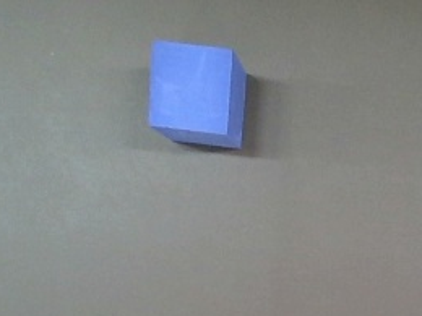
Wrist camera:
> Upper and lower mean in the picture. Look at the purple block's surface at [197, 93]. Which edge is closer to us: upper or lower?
the lower edge
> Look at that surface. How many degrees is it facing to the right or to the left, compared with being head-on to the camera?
to the left by 11 degrees
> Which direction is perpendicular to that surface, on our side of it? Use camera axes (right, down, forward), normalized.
[-0.17, -0.12, -0.98]
